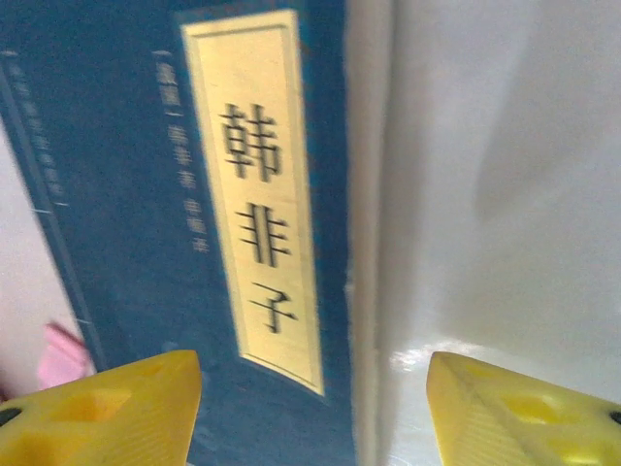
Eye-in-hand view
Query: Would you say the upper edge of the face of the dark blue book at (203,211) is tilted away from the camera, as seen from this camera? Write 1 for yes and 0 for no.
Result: 0
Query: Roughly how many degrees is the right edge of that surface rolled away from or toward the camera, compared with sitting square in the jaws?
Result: Toward by 24°.
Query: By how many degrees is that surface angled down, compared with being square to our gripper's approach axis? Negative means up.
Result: -1
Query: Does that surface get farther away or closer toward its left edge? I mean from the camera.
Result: Farther away.
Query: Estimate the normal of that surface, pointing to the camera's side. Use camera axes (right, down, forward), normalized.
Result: (-0.41, 0.40, -0.82)
